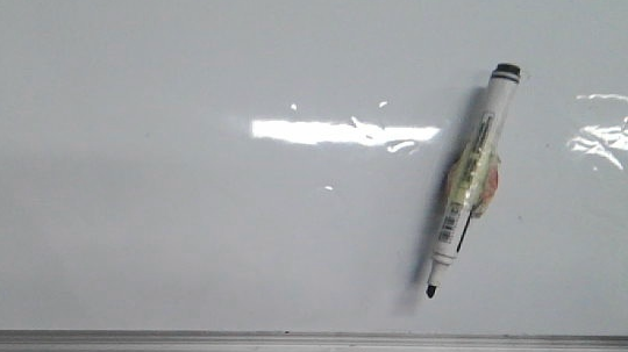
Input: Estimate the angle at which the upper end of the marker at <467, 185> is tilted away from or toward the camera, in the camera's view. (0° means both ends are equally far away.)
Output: away from the camera by 4°
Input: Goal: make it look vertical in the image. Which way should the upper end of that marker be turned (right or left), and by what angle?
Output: turn it left by 19°
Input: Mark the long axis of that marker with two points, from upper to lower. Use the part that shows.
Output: <509, 64> and <429, 297>
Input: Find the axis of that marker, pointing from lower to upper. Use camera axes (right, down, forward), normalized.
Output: (0.29, -0.96, 0.02)
